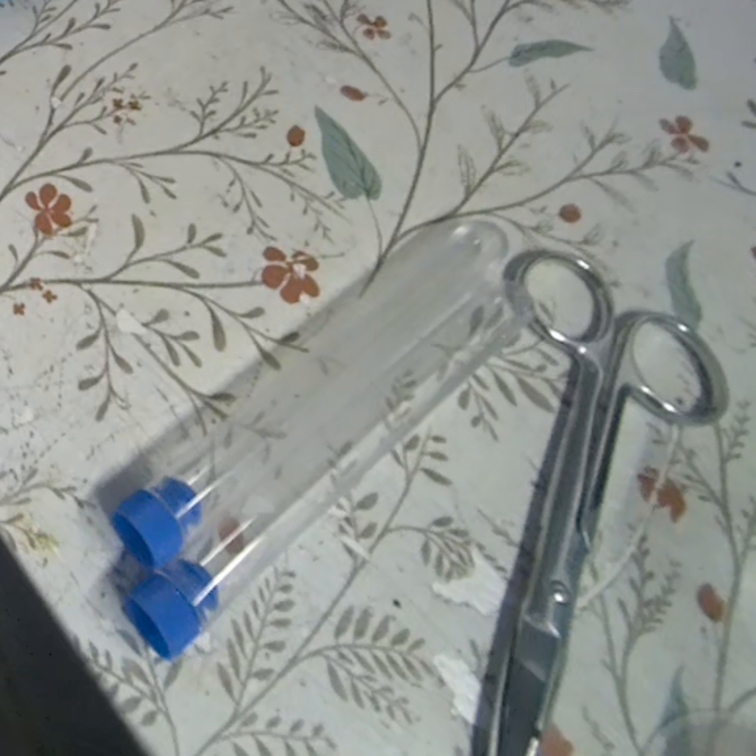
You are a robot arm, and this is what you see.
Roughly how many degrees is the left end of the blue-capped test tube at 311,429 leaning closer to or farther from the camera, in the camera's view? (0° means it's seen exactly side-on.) 35° closer to the camera
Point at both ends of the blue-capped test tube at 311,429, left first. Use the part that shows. 118,608 and 520,234
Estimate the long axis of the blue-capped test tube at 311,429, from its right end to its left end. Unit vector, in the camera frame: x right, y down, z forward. (-0.56, 0.57, -0.61)
